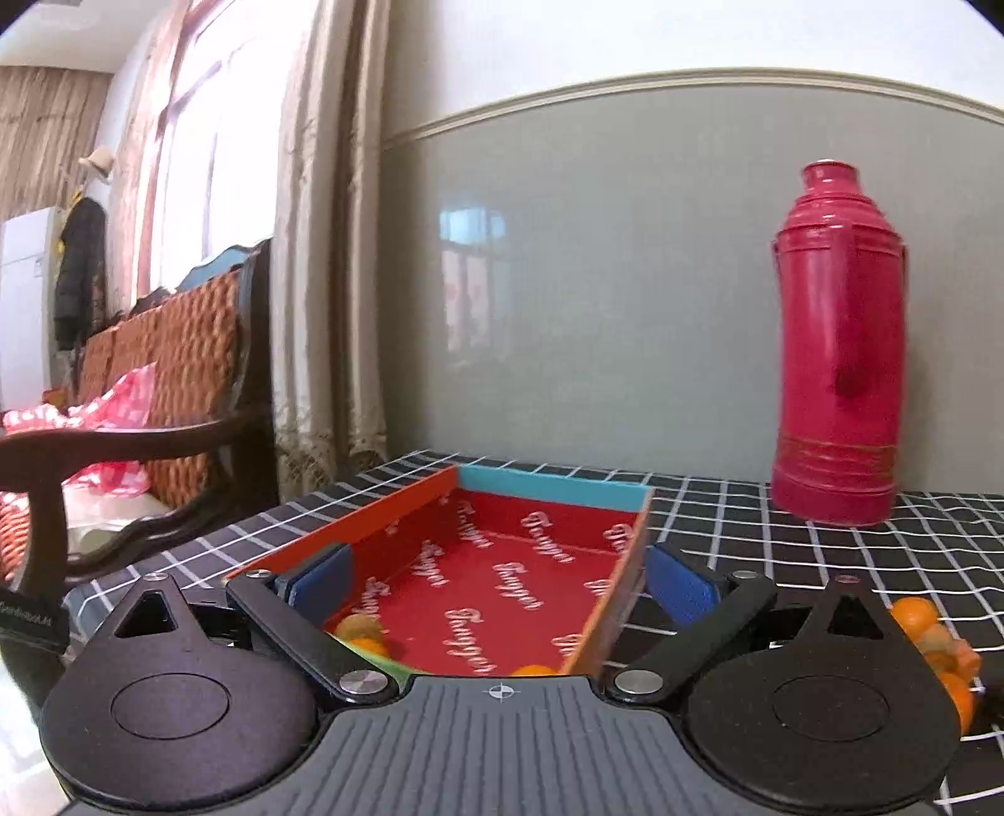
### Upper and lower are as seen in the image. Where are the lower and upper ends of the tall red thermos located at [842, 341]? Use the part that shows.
[833, 525] and [817, 160]

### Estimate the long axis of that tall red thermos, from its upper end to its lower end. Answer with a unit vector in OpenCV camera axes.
x=0.09, y=0.99, z=0.13

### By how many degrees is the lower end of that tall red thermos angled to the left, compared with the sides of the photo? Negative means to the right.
-3

